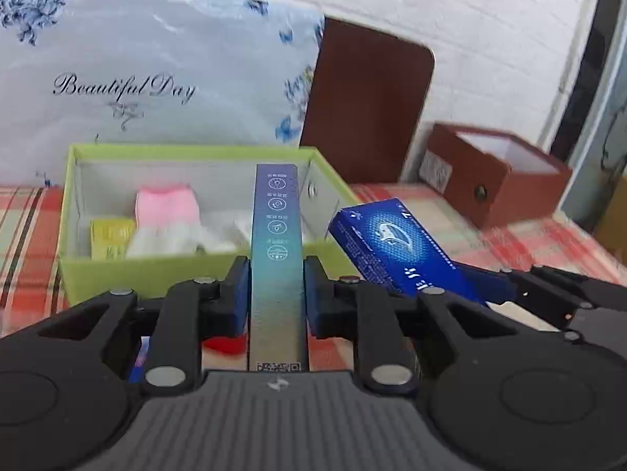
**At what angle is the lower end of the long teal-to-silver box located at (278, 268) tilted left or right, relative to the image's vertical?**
right by 1 degree

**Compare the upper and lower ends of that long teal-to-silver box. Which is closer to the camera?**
lower

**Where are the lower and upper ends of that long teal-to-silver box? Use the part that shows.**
(279, 372) and (277, 163)

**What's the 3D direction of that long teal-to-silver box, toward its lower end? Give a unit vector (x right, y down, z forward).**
[0.07, 0.76, -0.65]

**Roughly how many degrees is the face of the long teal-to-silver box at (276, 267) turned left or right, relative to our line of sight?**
right by 8 degrees

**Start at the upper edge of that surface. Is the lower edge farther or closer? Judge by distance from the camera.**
closer

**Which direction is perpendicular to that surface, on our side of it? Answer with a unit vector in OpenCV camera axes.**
[0.18, -0.65, -0.74]

